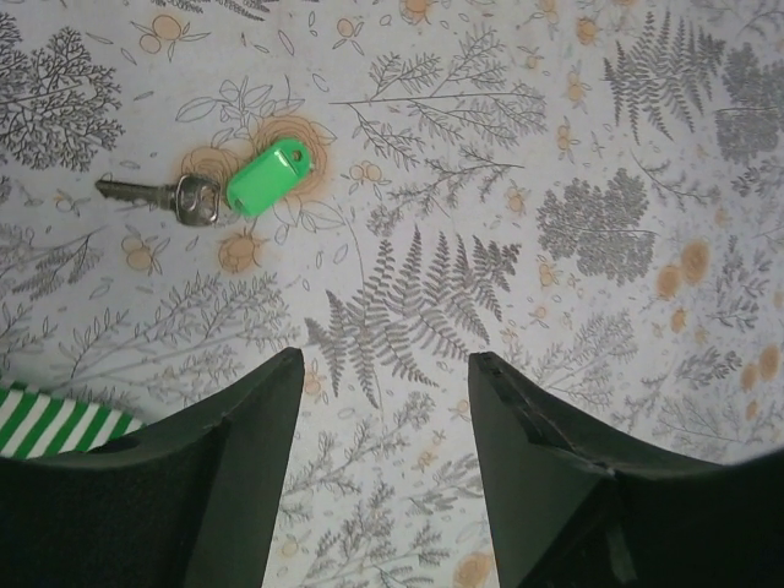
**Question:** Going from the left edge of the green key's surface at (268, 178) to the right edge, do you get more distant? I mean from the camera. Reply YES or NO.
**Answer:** YES

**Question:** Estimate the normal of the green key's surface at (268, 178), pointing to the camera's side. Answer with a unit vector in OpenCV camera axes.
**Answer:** [0.53, 0.17, -0.83]

